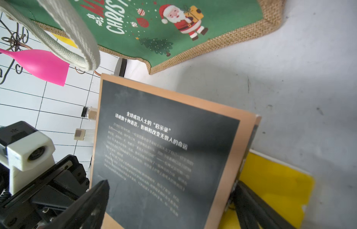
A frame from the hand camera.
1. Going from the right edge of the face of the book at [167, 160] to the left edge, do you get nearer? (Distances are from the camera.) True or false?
false
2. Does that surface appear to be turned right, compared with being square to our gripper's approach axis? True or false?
false
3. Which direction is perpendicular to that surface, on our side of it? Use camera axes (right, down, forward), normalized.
x=-0.42, y=0.06, z=-0.91
